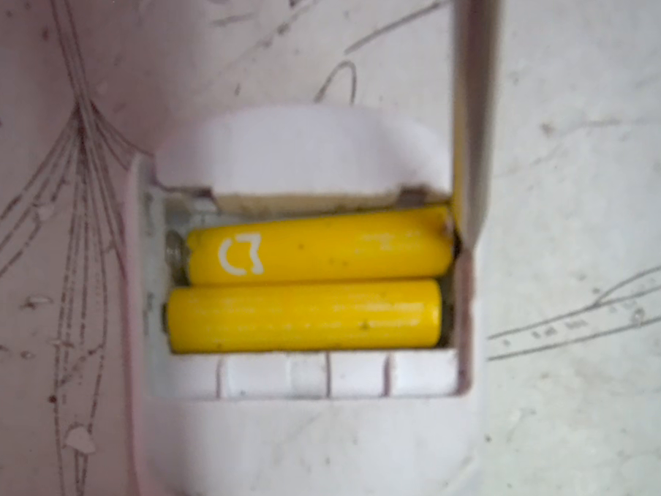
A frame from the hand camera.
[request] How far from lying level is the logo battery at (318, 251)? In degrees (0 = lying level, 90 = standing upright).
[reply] 1 deg.
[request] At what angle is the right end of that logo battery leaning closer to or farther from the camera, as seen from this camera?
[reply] 2 deg closer to the camera.
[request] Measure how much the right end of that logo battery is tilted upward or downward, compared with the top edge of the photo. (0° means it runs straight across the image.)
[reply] 4 deg upward.
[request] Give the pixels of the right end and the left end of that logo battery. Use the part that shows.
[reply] (452, 241) and (185, 260)
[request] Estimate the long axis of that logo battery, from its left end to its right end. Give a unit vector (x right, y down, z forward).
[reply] x=1.00, y=-0.06, z=-0.01
